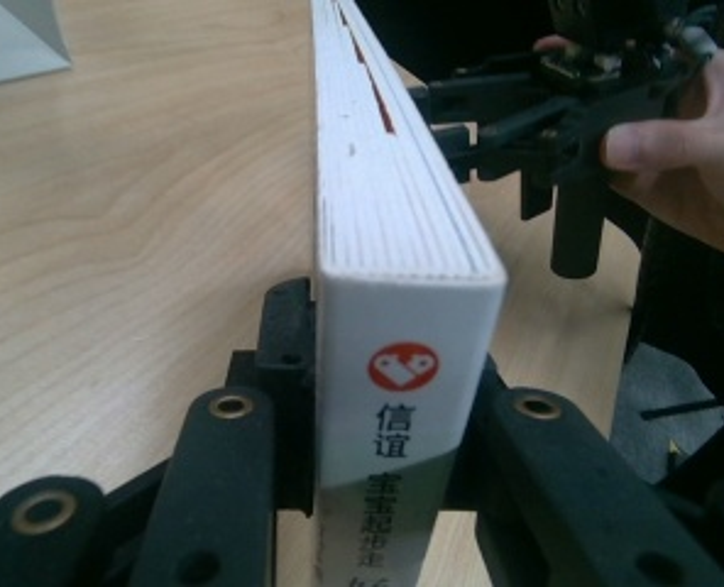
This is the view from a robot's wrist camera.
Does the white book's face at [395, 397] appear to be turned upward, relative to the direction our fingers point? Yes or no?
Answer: no
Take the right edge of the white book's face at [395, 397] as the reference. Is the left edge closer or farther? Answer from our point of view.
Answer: closer
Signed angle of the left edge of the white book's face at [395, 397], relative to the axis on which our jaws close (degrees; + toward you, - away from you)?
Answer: -1
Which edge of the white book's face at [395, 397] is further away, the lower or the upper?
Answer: the lower edge
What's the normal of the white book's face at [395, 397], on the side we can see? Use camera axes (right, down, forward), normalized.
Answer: (0.09, 0.55, -0.83)
